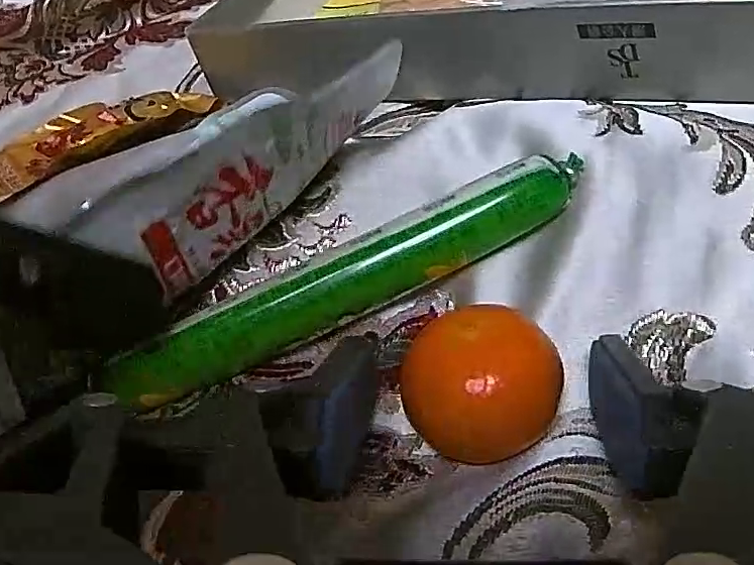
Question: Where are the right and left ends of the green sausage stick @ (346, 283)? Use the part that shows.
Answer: (584, 164) and (109, 397)

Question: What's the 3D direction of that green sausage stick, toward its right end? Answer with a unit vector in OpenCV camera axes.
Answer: (0.89, -0.45, 0.08)

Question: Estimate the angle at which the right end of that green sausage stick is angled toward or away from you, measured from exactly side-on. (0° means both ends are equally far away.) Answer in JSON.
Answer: {"direction": "away", "degrees": 3}

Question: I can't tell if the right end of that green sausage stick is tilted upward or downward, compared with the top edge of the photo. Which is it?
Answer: Up

